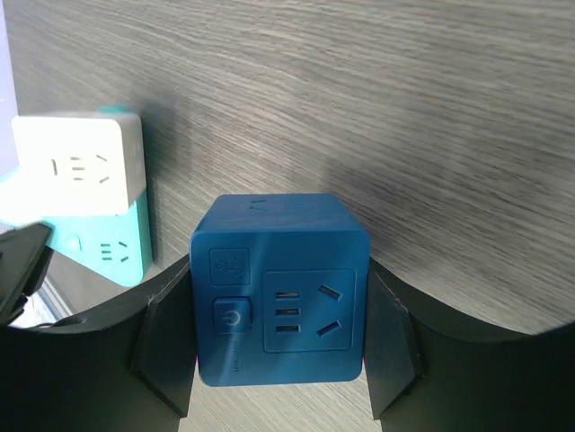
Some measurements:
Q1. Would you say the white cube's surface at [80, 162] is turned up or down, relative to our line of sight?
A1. down

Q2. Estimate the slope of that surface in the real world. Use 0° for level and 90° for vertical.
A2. 53 degrees

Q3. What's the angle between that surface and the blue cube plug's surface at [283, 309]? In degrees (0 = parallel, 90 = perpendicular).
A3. 12 degrees

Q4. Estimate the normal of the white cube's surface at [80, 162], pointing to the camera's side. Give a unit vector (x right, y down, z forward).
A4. x=0.21, y=0.34, z=-0.92

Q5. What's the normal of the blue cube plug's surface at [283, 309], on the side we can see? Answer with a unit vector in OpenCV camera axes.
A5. x=0.04, y=0.23, z=-0.97

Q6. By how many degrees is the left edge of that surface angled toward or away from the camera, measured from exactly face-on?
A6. toward by 2 degrees

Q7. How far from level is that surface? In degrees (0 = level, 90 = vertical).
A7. 43 degrees

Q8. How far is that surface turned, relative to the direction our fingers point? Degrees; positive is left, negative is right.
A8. -3

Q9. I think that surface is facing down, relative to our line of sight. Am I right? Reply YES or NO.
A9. YES

